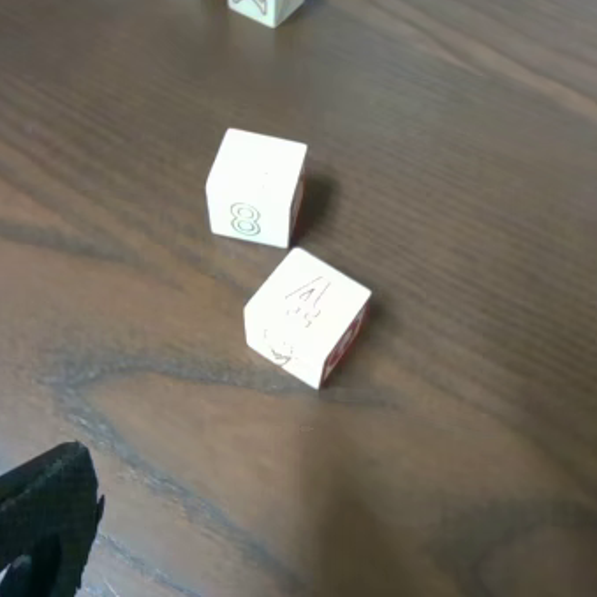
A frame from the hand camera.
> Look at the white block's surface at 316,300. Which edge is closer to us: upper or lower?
The lower edge.
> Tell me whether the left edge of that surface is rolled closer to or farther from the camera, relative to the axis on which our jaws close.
Closer to the camera.
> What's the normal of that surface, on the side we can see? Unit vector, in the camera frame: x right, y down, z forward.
[0.05, -0.44, -0.90]
